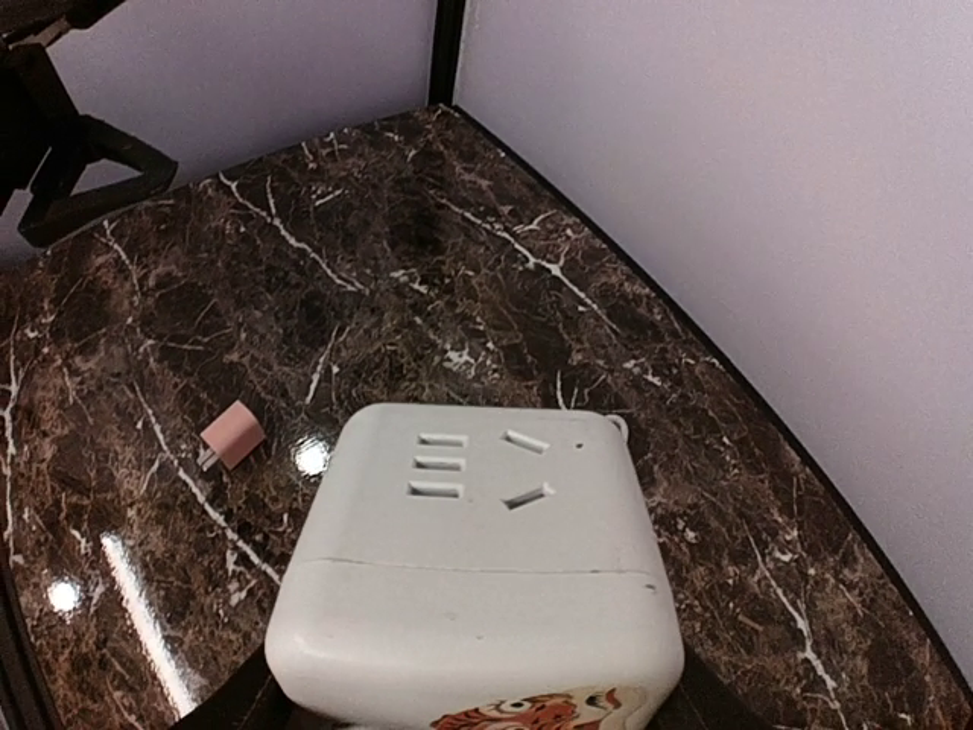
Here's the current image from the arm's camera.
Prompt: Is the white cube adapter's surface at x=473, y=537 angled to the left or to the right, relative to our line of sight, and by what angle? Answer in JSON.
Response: {"direction": "right", "degrees": 2}

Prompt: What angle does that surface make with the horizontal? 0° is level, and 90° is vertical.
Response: 28°

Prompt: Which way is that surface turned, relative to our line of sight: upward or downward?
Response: up

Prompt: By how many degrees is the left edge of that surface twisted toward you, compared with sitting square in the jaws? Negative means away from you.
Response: 2

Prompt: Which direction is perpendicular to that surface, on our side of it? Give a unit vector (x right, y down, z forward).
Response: (0.03, -0.87, -0.49)

